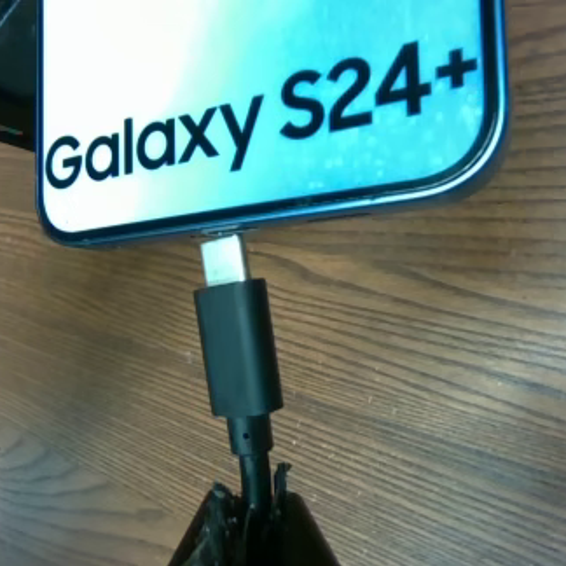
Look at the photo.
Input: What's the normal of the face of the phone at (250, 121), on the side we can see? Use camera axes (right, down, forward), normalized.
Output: (-0.44, -0.08, -0.89)
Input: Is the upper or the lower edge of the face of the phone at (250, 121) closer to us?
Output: the lower edge
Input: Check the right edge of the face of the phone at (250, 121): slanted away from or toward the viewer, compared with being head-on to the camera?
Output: toward the viewer
